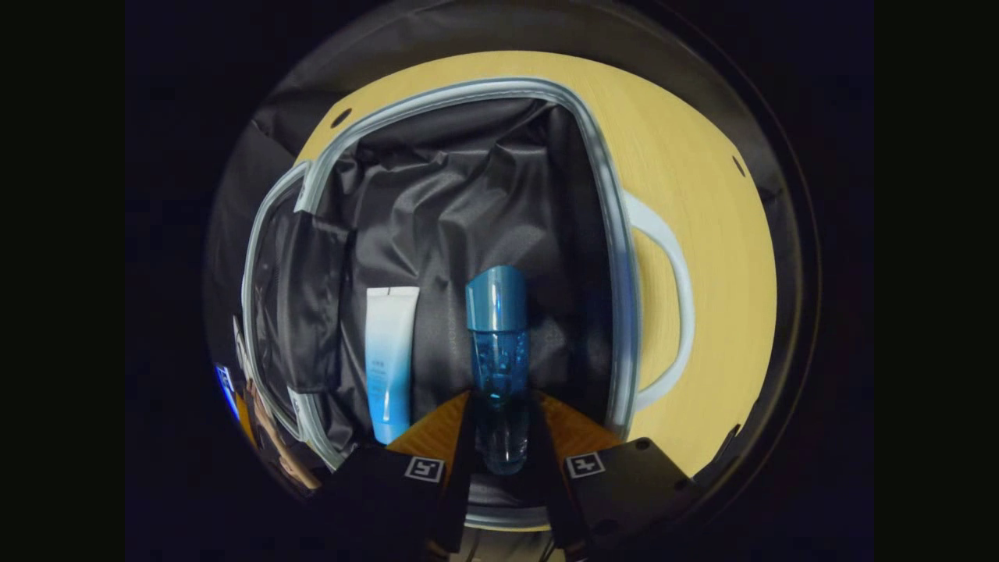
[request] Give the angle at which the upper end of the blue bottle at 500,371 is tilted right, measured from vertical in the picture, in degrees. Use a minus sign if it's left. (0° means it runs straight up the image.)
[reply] -3
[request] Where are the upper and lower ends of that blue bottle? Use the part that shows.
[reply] 494,265 and 506,474
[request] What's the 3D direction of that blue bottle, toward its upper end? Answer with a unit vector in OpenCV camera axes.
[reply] [-0.04, -1.00, 0.06]
